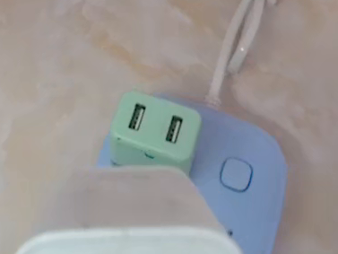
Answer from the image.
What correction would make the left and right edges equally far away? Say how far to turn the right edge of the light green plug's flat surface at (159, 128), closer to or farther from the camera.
turn it closer to the camera by 4 degrees

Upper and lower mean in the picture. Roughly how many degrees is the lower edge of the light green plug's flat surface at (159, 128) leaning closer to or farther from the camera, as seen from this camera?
closer to the camera by 21 degrees

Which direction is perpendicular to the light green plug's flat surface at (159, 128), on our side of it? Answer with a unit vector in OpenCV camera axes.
(0.07, -0.36, -0.93)

